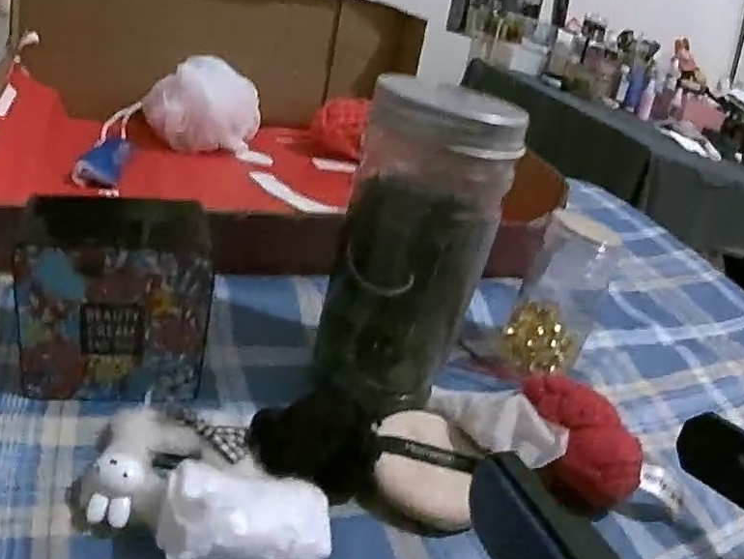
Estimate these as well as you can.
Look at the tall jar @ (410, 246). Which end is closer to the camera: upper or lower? Upper.
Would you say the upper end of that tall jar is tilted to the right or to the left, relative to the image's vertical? Right.
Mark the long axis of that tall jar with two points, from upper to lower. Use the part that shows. (455, 85) and (356, 406)
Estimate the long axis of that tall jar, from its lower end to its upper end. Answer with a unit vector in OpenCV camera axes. [0.26, -0.85, -0.45]
